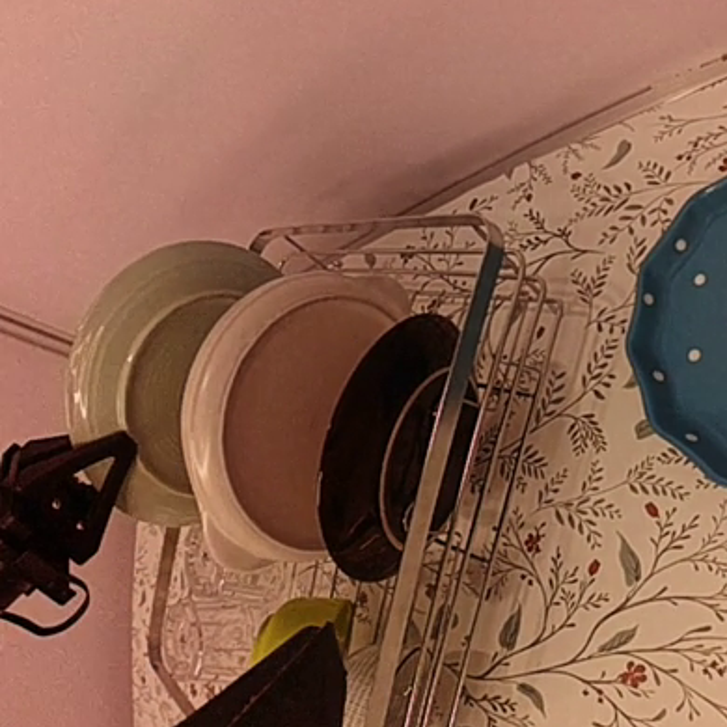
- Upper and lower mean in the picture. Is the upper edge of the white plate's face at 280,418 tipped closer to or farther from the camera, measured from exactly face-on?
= closer
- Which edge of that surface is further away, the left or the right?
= right
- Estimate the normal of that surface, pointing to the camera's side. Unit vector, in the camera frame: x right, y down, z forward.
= x=0.58, y=0.12, z=-0.80
